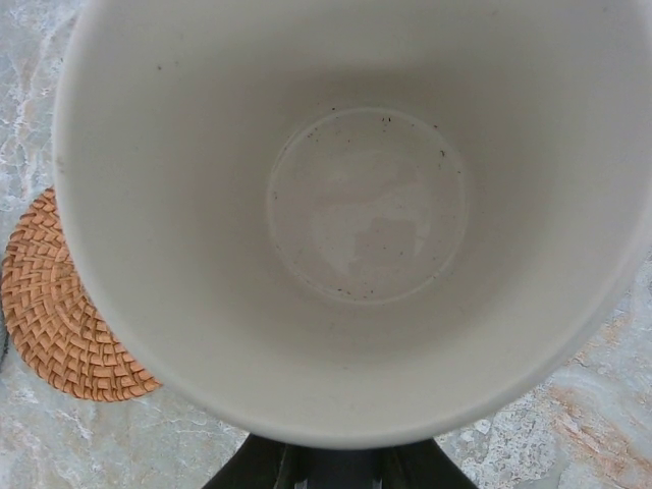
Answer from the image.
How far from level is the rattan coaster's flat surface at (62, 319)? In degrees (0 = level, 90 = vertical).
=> 3°
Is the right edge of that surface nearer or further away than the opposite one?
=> Nearer
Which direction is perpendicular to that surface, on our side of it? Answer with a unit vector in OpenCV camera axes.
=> [-0.12, -0.08, -0.99]
